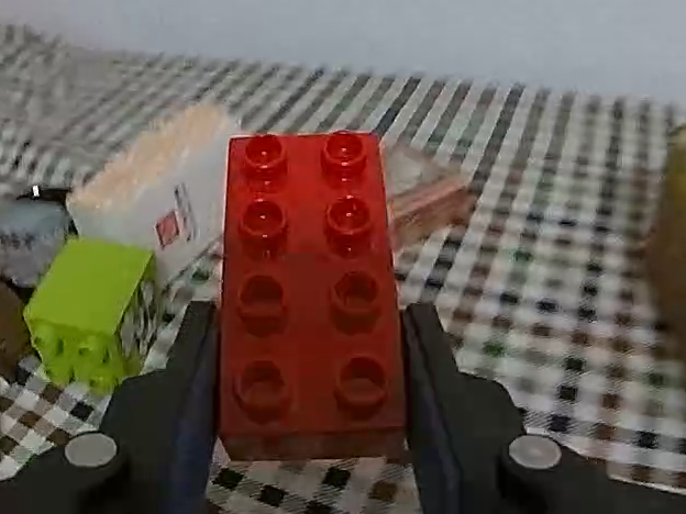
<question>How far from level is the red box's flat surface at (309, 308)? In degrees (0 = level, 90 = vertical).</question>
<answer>22°.</answer>
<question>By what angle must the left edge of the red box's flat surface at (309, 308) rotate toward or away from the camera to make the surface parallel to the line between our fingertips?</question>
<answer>Turn it toward the camera by 2°.</answer>
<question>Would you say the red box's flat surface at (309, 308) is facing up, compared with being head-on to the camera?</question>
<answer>Yes.</answer>
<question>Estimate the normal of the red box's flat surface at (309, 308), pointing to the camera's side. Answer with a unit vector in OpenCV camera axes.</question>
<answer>x=0.01, y=-0.45, z=-0.89</answer>
